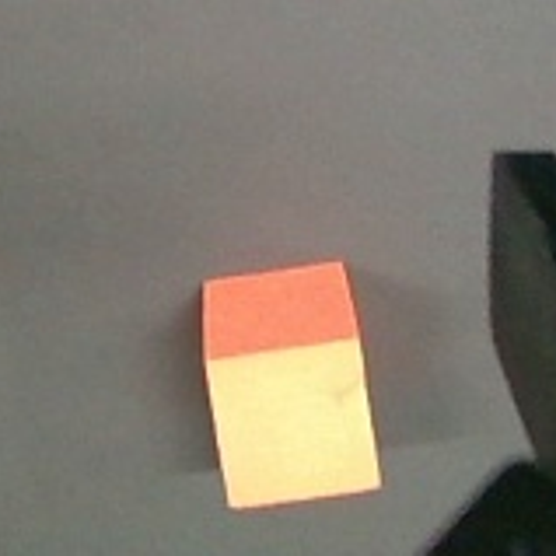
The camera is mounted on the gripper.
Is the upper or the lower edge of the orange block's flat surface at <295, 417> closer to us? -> the upper edge
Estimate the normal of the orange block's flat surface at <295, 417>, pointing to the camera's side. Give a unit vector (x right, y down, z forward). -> x=0.04, y=0.42, z=-0.90
